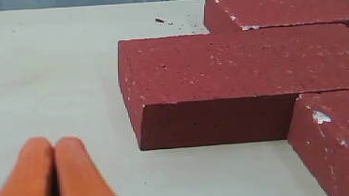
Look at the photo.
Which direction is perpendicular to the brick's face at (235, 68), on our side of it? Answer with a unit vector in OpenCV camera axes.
(0.08, -0.82, -0.56)
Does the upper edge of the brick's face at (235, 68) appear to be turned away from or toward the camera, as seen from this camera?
away
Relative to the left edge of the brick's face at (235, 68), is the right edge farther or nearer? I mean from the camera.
farther
